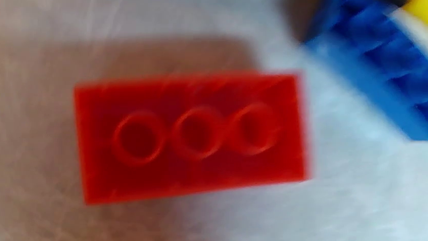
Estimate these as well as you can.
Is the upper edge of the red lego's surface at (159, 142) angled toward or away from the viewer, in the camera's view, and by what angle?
2 deg away
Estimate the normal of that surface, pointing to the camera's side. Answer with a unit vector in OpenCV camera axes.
(0.25, -0.10, -0.96)
